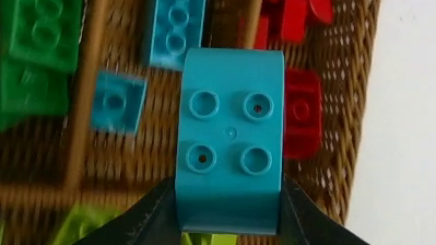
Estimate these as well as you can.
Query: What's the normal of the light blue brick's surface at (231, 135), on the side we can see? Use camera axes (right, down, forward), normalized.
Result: (-0.10, -0.15, -0.98)
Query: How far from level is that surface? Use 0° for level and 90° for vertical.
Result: 38°
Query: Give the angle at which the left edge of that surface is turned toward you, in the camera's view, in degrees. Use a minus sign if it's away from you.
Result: -4
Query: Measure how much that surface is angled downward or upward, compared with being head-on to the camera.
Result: up by 7°
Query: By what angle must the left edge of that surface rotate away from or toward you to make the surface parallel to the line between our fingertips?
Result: turn it toward me by 2°
